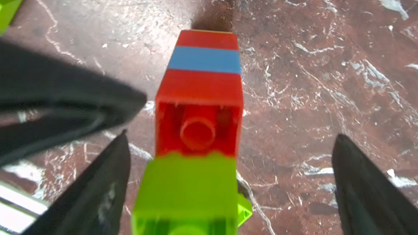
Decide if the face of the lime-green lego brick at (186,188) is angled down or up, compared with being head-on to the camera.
up
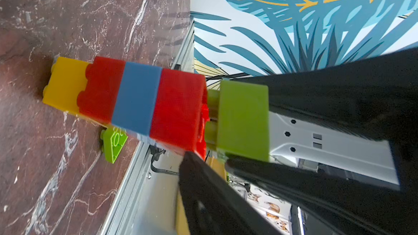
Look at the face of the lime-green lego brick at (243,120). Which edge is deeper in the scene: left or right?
the right edge
